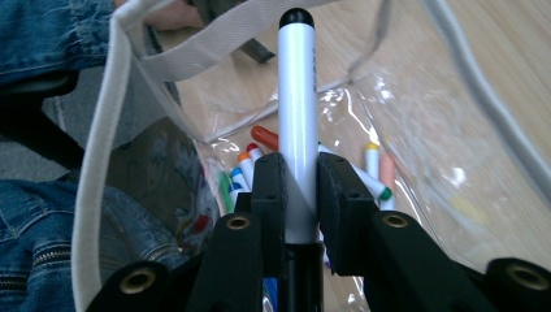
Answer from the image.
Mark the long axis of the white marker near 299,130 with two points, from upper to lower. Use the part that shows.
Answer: 295,8 and 303,243
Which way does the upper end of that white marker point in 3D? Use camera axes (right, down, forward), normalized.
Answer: x=-0.02, y=-0.99, z=0.15
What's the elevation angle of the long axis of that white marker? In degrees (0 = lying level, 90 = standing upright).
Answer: 8 deg.
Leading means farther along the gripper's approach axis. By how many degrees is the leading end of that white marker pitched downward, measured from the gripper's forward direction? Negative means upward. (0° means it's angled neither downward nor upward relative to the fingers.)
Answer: -63
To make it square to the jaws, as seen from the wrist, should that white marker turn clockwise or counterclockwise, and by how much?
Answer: Turn it clockwise by 2 deg.
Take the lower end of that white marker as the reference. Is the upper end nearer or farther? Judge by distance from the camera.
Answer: Farther.
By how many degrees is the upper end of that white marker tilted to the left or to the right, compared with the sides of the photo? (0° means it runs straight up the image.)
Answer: To the left by 2 deg.
